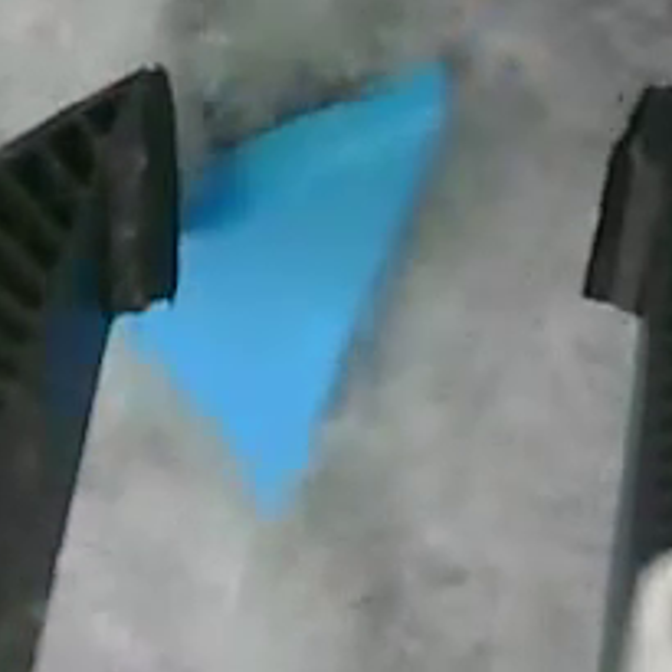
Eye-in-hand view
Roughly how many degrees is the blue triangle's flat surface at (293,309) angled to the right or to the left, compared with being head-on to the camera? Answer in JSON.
{"direction": "right", "degrees": 4}
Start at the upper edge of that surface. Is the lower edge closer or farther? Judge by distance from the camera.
Farther.
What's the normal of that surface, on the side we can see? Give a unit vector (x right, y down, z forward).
x=0.08, y=0.69, z=-0.72
